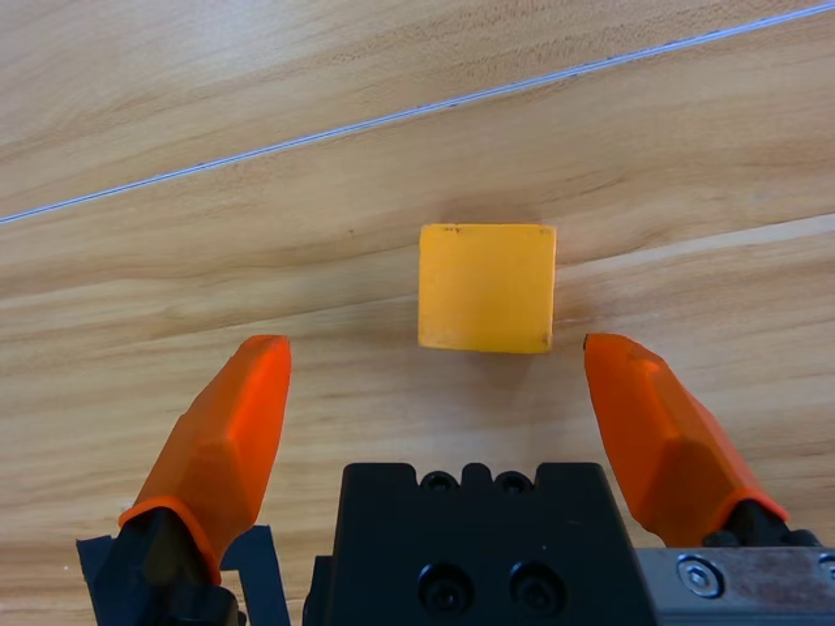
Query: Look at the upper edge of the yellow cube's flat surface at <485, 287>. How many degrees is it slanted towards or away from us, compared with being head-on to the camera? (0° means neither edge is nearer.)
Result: 3 degrees towards us
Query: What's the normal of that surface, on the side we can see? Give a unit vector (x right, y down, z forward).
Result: x=-0.19, y=0.09, z=-0.98
